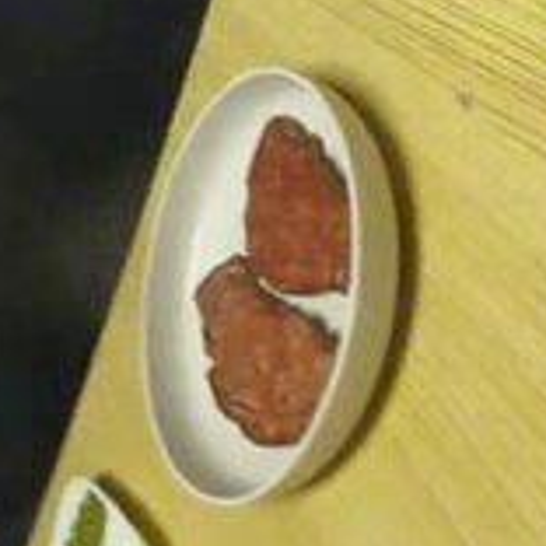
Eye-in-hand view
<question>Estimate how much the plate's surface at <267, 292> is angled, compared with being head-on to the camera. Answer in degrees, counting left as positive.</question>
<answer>58</answer>
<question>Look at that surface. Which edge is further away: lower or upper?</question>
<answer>Upper</answer>
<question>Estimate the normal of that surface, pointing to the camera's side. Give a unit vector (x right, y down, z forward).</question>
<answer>(-0.85, -0.09, -0.52)</answer>
